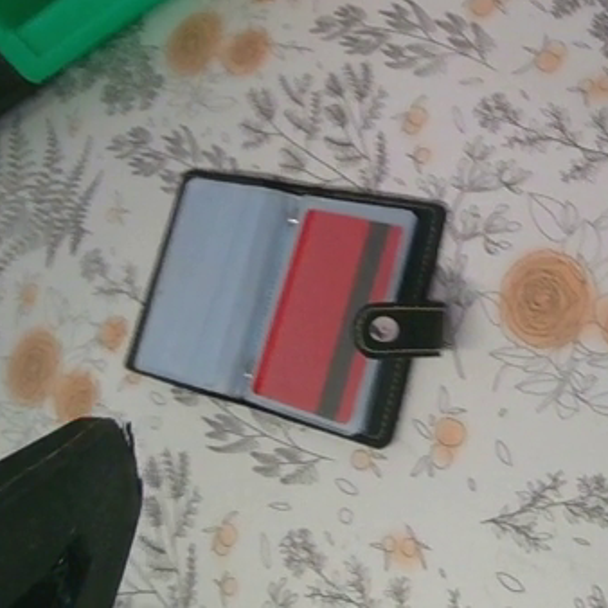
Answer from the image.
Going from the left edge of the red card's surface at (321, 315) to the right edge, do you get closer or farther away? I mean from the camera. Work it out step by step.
Normal (right, down, forward): x=-0.58, y=-0.17, z=-0.79
Result: closer

